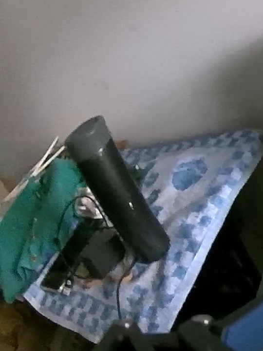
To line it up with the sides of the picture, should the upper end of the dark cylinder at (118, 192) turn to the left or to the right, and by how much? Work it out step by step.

Ends: upper (87, 120); lower (155, 261)
Result: turn it right by 26 deg

